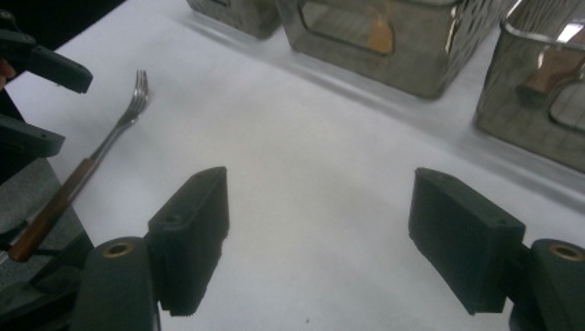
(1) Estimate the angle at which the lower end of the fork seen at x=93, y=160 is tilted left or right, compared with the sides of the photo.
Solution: Left by 38 degrees
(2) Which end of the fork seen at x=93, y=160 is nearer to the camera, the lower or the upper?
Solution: The lower end
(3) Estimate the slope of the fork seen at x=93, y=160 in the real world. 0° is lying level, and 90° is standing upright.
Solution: 2 degrees
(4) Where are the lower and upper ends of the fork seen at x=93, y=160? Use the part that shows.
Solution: x=14, y=260 and x=156, y=79
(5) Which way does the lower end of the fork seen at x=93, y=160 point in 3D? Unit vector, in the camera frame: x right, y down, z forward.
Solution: [-0.38, 0.83, -0.41]
